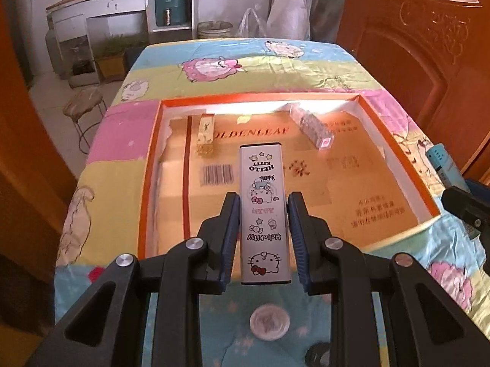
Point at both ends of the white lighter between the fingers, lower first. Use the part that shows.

(269, 284) and (260, 143)

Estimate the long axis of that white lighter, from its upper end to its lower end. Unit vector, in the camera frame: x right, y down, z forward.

[0.02, 0.91, -0.41]

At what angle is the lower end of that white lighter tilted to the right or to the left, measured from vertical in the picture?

4 degrees to the right

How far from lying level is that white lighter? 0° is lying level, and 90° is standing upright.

11 degrees

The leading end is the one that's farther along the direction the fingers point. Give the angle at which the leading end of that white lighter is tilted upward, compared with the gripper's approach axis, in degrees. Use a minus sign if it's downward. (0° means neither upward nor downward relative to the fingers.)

40

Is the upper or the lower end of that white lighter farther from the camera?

the upper end

